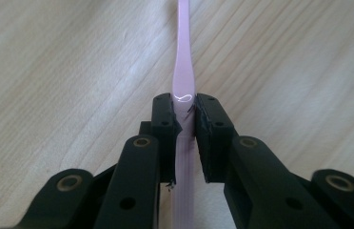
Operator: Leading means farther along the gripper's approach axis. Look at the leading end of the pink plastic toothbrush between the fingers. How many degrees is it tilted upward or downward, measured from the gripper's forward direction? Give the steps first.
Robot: Ends: upper 183,0; lower 186,228
Axis, lower to upper (right, down, forward): x=-0.01, y=-0.99, z=0.14
Fingers: x=-0.03, y=-0.30, z=0.95
Result: Upward by 65 degrees
